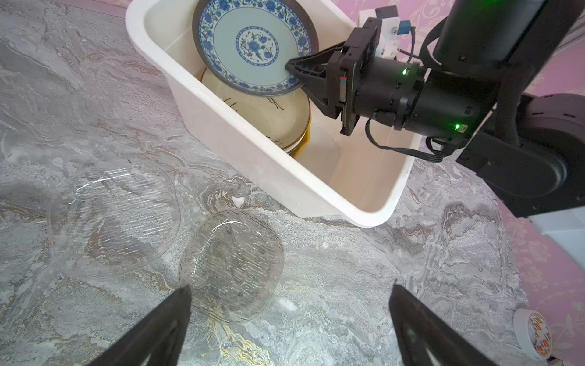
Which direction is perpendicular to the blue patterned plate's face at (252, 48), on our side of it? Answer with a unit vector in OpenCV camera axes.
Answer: x=0.28, y=-0.08, z=-0.96
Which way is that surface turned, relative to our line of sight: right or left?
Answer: Right.
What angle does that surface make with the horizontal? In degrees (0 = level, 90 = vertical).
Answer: 10 degrees.
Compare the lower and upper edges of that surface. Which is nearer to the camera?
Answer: Lower.
